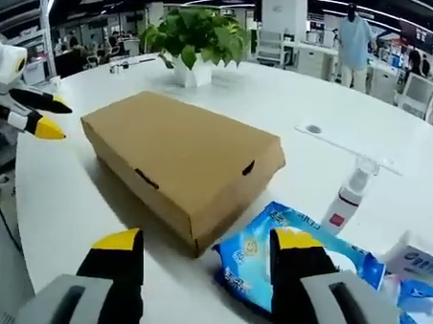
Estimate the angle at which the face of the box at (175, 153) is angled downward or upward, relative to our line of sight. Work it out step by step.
Normal (right, down, forward): x=-0.01, y=-0.77, z=-0.64
Result: 53 degrees up
